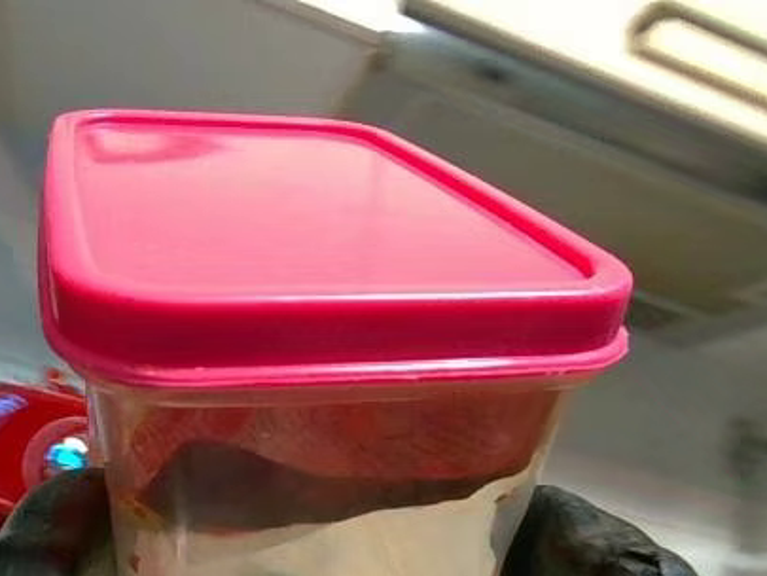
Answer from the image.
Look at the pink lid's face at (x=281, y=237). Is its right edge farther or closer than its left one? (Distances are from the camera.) Farther.
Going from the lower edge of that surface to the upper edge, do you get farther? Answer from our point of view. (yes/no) Yes.
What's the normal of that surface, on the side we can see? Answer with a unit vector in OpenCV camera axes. (0.13, -0.94, -0.31)
